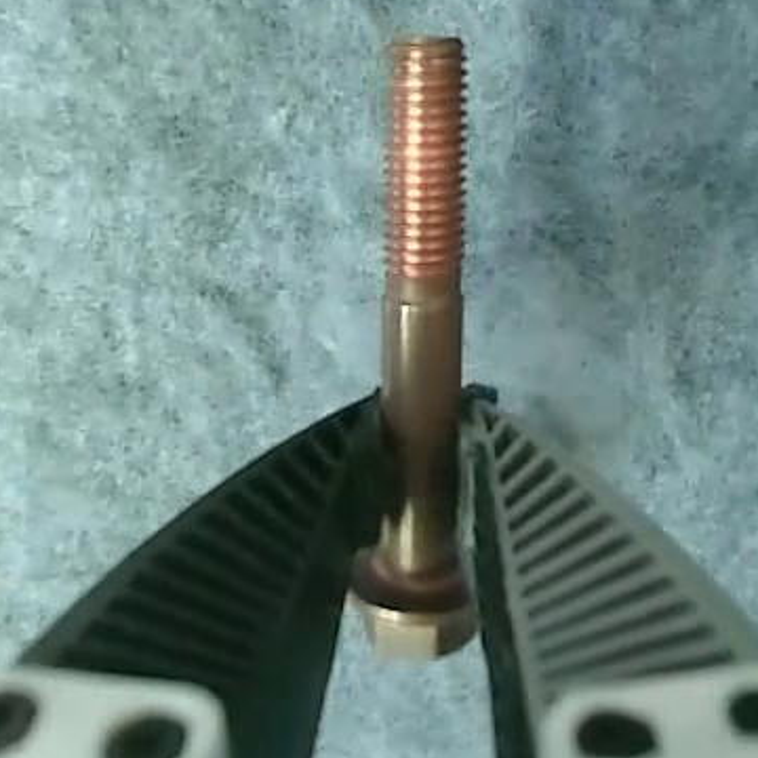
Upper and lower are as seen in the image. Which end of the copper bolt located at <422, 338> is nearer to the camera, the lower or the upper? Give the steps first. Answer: Ends: upper <428, 38>; lower <416, 656>
Axis, lower to upper (right, down, forward): x=0.01, y=-0.95, z=-0.30
Result: upper
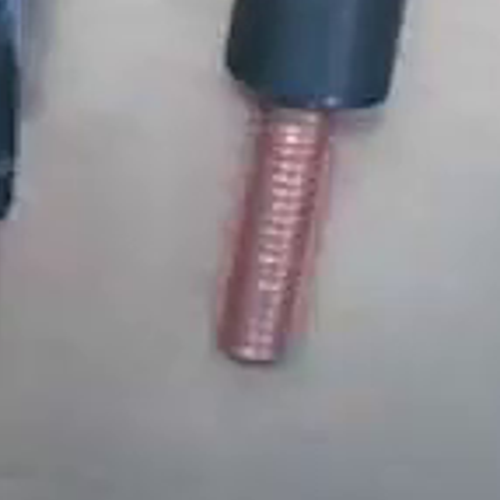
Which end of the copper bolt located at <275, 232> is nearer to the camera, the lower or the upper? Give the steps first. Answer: Ends: upper <299, 106>; lower <250, 364>
Axis, lower to upper (right, down, forward): x=0.19, y=-0.89, z=-0.42
Result: upper
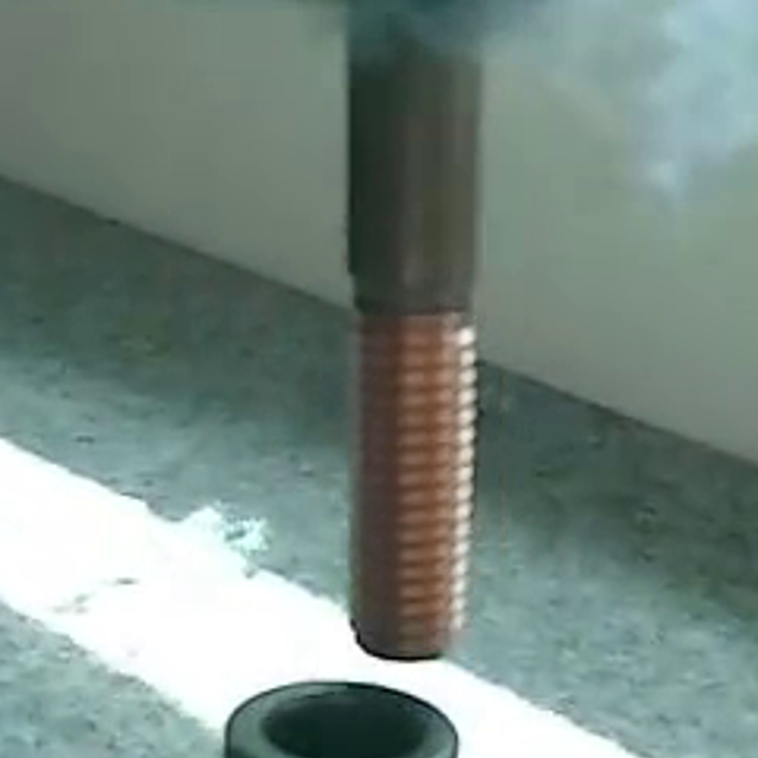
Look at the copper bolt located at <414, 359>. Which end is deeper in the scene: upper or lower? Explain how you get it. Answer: Ends: lower <412, 658>; upper <415, 39>
Axis, upper to lower (right, down, forward): x=0.00, y=0.98, z=0.21
Result: lower
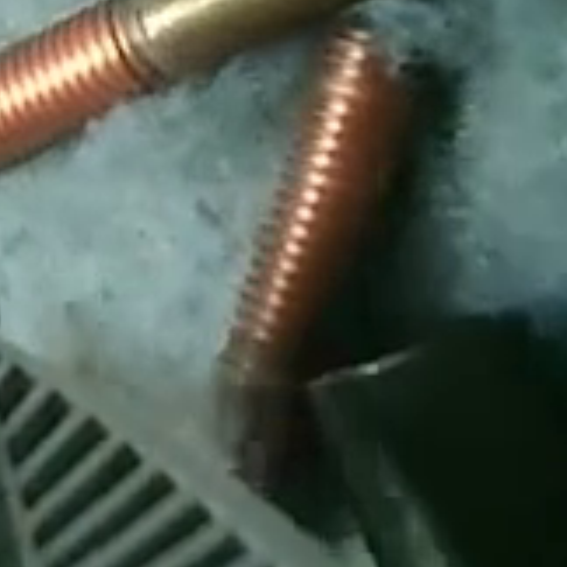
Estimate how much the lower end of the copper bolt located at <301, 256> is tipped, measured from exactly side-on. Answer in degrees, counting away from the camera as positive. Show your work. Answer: Ends: lower <220, 475>; upper <382, 39>
Axis, upper to lower (right, down, forward): x=-0.35, y=0.93, z=0.15
Result: 8
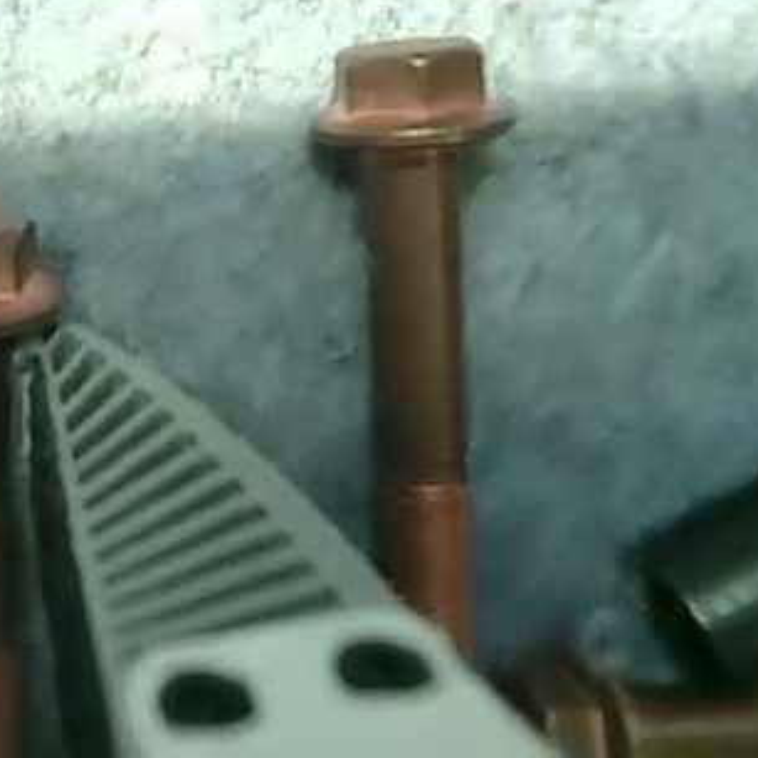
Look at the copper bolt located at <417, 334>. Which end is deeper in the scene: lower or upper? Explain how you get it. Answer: Ends: lower <424, 650>; upper <411, 40>
Axis, upper to lower (right, down, forward): x=0.00, y=0.92, z=0.39
Result: lower
